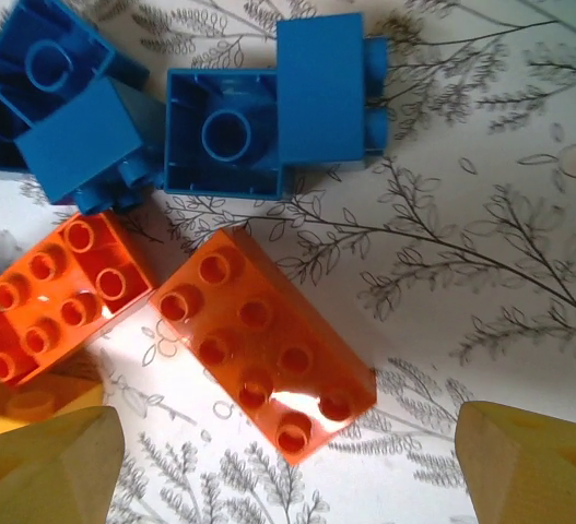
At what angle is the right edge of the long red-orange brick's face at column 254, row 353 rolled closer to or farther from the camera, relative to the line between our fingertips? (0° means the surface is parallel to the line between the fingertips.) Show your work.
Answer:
Normal (right, down, forward): [-0.18, 0.11, -0.98]
Line between the fingertips: [1.00, -0.02, 0.01]
Result: closer by 11 degrees
